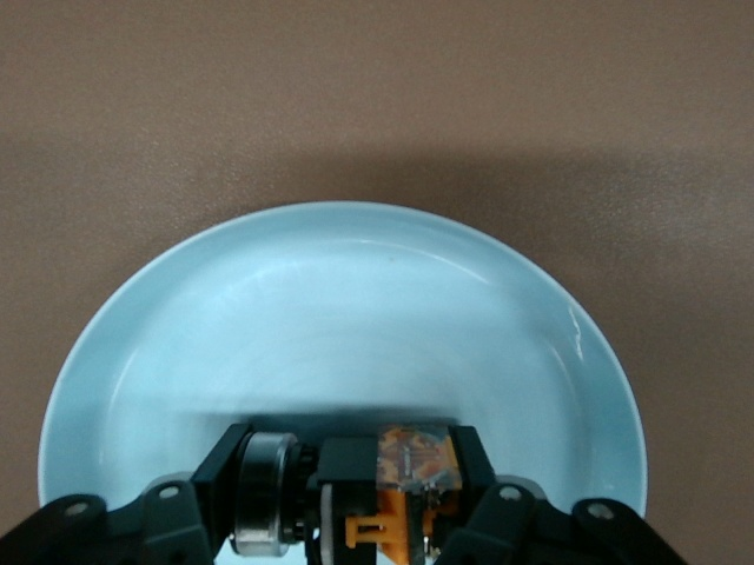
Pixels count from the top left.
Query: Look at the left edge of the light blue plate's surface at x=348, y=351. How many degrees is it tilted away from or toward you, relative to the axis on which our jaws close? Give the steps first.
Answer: Normal (right, down, forward): x=-0.02, y=0.20, z=-0.98
Line between the fingertips: x=1.00, y=-0.02, z=-0.01
Result: away by 1 degree
